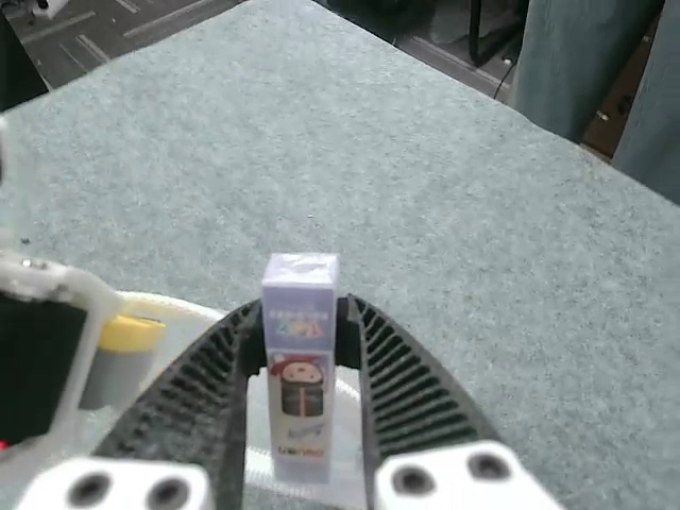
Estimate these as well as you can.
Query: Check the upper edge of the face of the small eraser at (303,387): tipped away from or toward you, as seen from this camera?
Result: toward
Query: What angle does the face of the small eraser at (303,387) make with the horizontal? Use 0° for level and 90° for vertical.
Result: 61 deg
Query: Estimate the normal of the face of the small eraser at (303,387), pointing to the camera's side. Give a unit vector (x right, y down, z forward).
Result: (-0.03, 0.45, -0.89)
